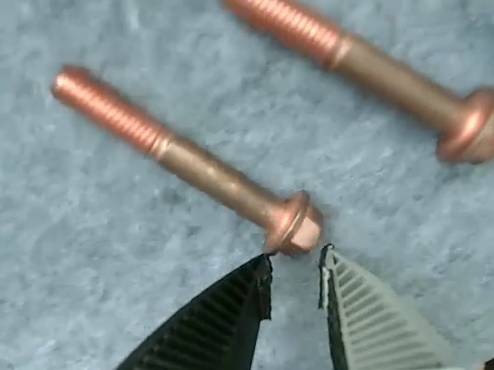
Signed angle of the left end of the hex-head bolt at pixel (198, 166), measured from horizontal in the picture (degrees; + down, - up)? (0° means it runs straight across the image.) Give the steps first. Ends: left (56, 76); right (317, 242)
Result: -32
